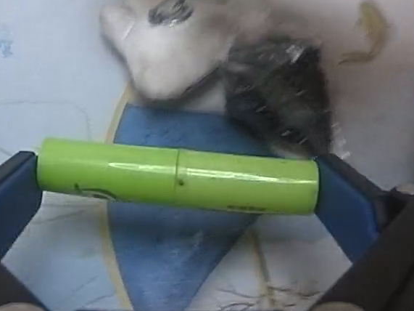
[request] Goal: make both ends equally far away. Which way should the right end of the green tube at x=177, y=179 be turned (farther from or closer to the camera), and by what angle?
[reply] turn it 3 degrees farther from the camera
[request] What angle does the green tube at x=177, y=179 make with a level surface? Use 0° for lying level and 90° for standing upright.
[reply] 4 degrees
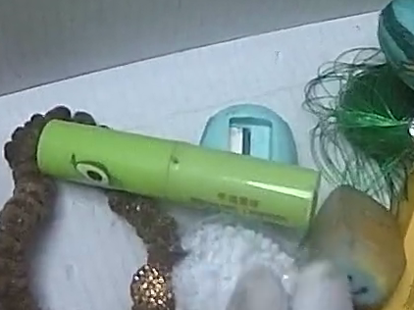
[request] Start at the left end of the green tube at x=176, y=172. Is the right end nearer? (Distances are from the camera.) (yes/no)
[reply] yes
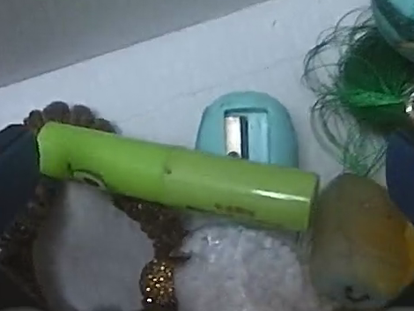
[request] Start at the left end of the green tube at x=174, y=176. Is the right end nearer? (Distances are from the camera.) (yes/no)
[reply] yes
